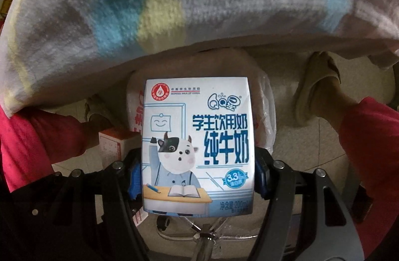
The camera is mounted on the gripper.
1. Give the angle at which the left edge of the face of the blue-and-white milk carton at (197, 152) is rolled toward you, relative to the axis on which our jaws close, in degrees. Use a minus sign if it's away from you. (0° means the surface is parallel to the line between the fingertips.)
-2
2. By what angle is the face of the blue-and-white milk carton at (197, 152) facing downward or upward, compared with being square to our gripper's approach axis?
Up by 32 deg.
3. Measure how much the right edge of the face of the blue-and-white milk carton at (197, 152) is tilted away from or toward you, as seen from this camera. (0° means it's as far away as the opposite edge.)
Toward by 3 deg.
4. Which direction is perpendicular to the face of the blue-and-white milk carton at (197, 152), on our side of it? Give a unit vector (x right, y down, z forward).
x=-0.03, y=-0.09, z=-1.00
